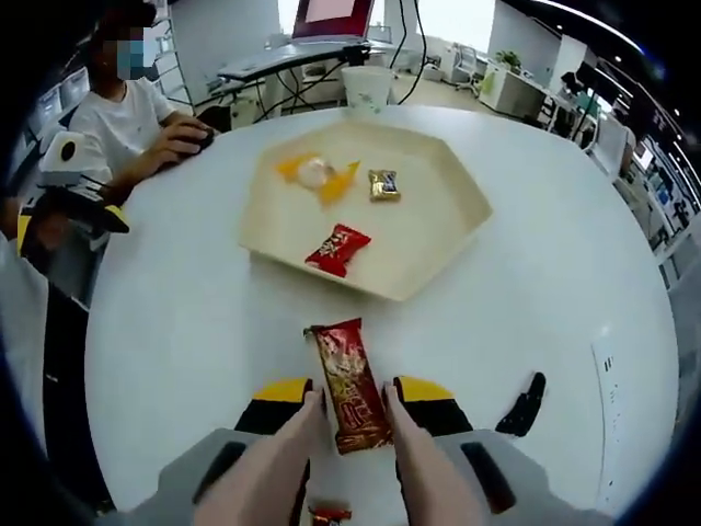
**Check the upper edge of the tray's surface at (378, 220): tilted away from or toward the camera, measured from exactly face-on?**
away from the camera

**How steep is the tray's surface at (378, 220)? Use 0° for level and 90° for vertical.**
2°

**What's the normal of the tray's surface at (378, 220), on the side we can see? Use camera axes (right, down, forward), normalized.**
(-0.02, -0.49, -0.87)

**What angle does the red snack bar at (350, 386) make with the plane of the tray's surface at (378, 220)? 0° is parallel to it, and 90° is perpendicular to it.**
2°

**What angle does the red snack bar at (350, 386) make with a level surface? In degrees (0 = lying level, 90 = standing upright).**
1°

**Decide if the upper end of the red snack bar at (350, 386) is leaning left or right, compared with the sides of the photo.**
left

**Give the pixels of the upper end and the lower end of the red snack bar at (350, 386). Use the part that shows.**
(333, 321) and (370, 449)

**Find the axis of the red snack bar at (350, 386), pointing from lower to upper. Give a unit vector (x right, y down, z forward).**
(-0.26, -0.82, 0.52)

